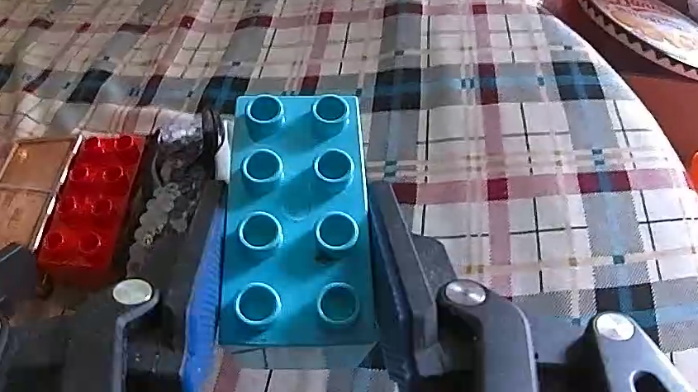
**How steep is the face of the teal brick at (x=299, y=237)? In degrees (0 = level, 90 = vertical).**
15 degrees

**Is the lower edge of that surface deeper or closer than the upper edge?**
closer

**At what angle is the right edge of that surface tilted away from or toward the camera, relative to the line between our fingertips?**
2 degrees toward the camera

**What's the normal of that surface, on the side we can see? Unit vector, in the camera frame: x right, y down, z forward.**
x=0.06, y=-0.42, z=-0.91

